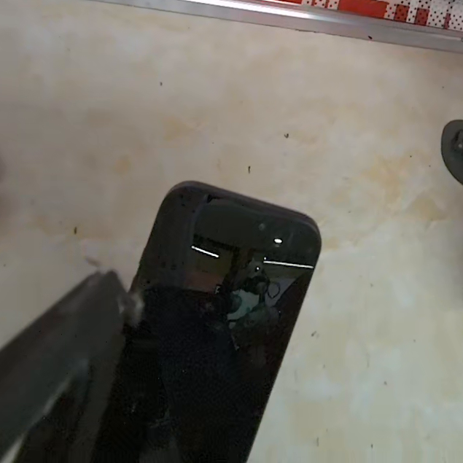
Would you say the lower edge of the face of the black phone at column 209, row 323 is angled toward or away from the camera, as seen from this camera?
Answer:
away
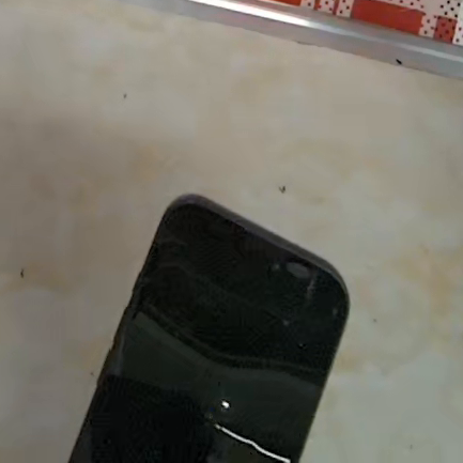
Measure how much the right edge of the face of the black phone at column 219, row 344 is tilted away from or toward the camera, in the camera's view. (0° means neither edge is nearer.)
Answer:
0°
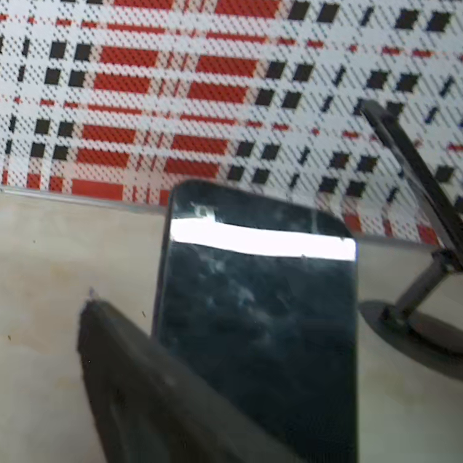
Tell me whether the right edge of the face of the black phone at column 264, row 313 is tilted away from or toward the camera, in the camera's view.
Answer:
away
